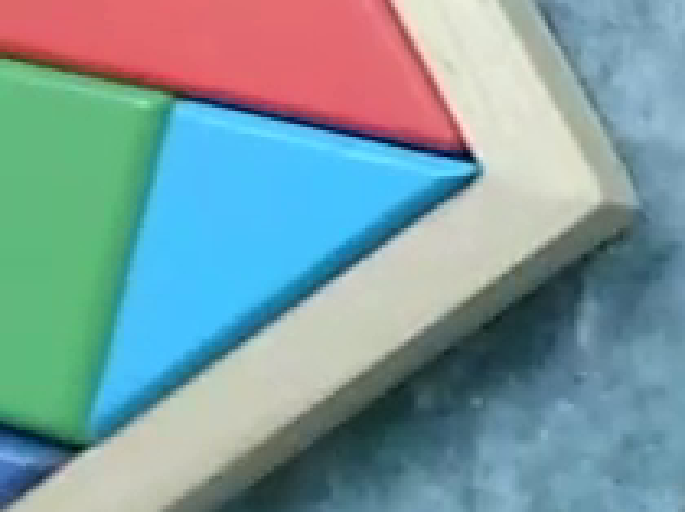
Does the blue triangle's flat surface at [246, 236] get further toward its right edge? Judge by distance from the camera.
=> no
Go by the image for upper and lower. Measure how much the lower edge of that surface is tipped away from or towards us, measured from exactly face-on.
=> 5 degrees towards us
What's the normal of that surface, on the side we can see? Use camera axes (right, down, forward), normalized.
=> x=-0.59, y=-0.05, z=-0.80
